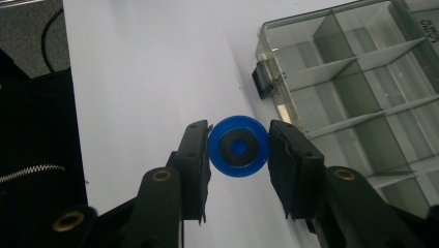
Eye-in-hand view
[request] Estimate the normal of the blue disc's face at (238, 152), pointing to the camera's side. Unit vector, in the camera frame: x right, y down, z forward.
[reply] (-0.03, 0.07, -1.00)
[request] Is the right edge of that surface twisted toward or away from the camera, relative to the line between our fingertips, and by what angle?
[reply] toward by 2°
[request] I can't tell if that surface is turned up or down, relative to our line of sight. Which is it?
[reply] down
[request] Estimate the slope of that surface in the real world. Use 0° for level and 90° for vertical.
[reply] 19°
